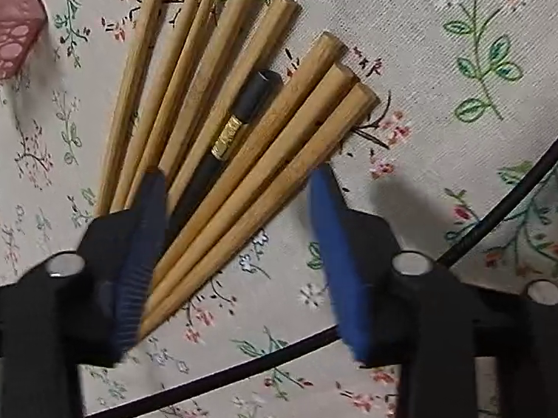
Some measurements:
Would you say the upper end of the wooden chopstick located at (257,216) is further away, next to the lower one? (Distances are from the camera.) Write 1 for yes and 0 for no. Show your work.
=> Ends: upper (369,88); lower (137,334)
Axis, lower to upper (right, down, forward): (0.55, -0.59, -0.59)
Result: 0
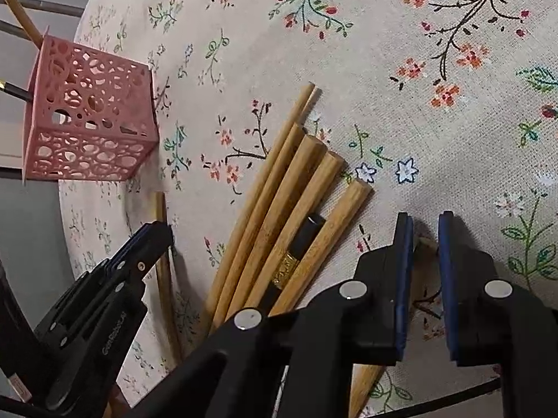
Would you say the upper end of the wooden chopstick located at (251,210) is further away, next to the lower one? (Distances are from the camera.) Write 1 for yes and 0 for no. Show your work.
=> Ends: upper (318,87); lower (199,337)
Axis, lower to upper (right, down, forward): (0.43, -0.78, -0.44)
Result: 0
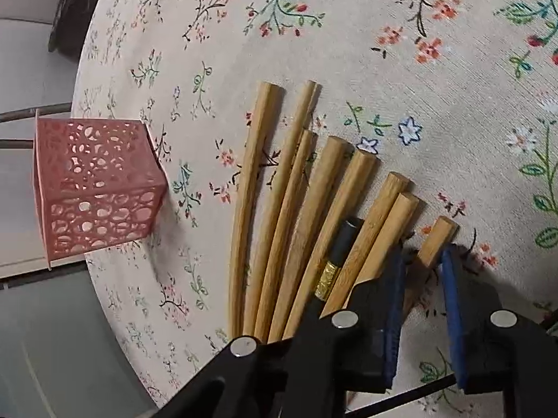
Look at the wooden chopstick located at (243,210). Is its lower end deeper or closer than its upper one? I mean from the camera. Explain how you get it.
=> Ends: lower (234,338); upper (270,83)
Axis, upper to lower (right, down, forward): (-0.18, 0.92, 0.36)
Result: deeper
